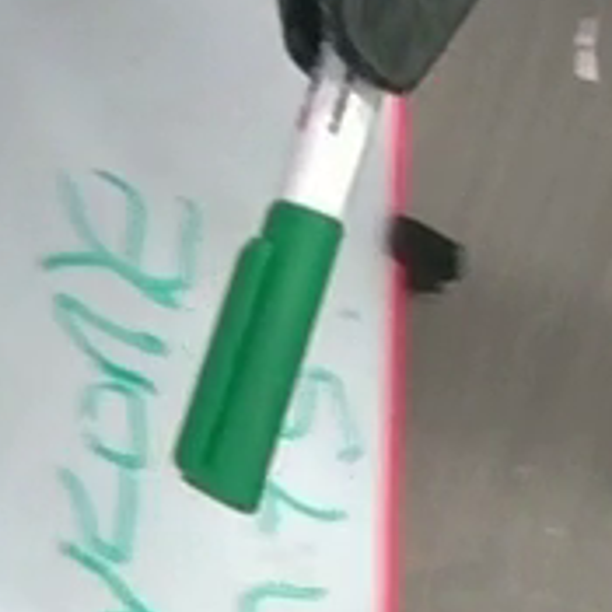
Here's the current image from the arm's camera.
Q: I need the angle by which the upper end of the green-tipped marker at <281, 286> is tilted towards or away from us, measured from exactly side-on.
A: Away from us by 7°
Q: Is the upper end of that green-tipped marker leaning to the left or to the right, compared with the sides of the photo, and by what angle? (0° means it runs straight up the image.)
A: To the right by 19°
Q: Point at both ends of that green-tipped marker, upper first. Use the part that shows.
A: <356, 67> and <208, 501>
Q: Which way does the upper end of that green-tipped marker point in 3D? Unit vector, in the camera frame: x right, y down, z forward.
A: [0.33, -0.94, 0.12]
